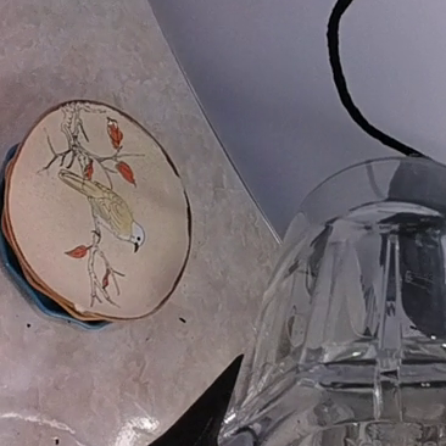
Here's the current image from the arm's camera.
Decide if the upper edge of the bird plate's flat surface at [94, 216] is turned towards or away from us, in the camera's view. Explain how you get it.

Normal (right, down, forward): (0.70, -0.26, -0.67)
Result: Away from us.

